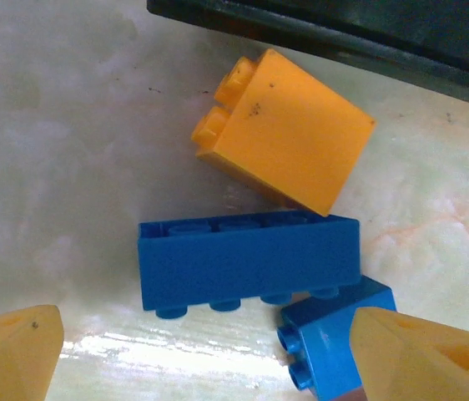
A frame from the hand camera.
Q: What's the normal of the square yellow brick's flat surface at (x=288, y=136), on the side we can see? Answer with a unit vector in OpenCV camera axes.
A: [0.27, 0.11, -0.96]
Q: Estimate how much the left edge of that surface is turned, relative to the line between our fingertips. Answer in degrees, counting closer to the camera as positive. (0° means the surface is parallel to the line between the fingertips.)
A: 11
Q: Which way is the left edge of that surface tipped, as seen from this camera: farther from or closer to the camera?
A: Closer
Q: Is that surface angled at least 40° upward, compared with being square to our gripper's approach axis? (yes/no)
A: No
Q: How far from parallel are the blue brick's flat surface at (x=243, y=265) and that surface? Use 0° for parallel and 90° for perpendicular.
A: 4°
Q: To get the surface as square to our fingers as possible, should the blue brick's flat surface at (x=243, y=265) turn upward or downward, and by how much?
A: Turn it 27° down
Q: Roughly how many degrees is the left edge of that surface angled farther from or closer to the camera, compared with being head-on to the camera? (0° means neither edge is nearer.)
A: 18° closer
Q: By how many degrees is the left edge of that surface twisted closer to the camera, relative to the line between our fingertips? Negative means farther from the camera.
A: 11
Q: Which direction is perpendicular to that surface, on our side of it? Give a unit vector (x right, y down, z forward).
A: [0.27, 0.04, -0.96]
